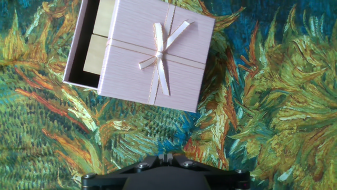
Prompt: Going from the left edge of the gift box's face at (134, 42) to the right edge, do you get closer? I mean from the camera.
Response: No.

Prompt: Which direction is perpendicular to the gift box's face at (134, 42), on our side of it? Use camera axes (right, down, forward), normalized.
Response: [0.32, 0.08, -0.95]

